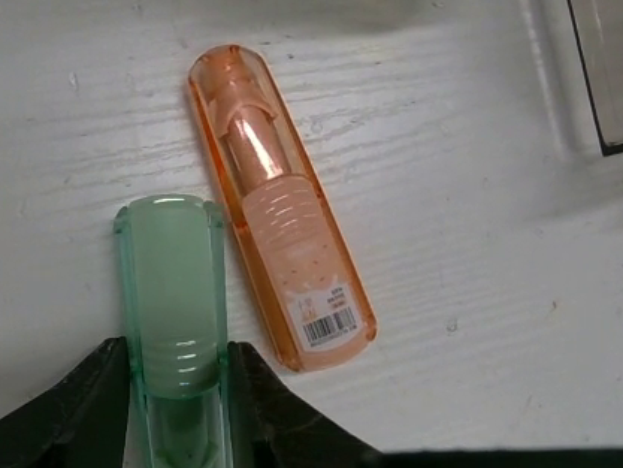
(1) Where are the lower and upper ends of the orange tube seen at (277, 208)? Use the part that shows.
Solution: (336, 363) and (215, 48)
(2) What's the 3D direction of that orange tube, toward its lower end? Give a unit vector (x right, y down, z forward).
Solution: [0.36, 0.93, -0.01]
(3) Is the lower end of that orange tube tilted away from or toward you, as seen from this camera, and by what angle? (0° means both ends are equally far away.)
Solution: 4 degrees toward
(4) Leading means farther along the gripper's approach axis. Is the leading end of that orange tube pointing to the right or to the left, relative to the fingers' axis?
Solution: left
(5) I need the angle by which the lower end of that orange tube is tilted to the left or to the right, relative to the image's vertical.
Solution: 21 degrees right
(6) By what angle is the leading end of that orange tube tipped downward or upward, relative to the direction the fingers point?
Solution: 40 degrees up
